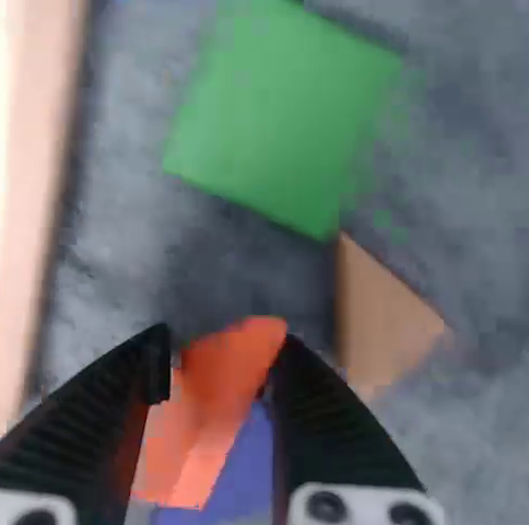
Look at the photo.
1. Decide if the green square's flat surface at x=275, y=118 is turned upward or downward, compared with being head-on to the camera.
Down.
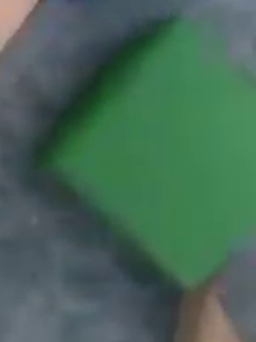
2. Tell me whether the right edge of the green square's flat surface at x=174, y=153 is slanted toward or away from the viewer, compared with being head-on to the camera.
Away.
